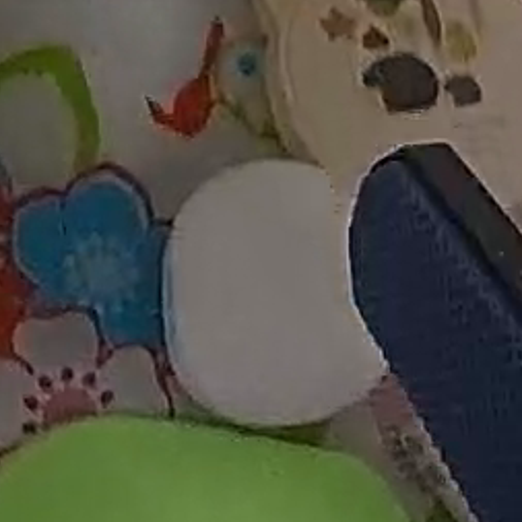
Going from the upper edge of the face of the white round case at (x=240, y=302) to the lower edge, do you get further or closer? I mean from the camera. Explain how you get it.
Normal (right, down, forward): x=0.36, y=-0.28, z=-0.89
Result: Closer
